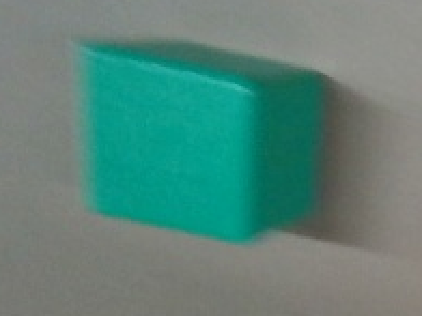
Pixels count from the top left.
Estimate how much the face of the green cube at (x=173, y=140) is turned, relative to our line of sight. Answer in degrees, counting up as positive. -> -10
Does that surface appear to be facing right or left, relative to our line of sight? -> left
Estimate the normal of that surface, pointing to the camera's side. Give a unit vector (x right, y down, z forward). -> [-0.46, 0.17, -0.87]
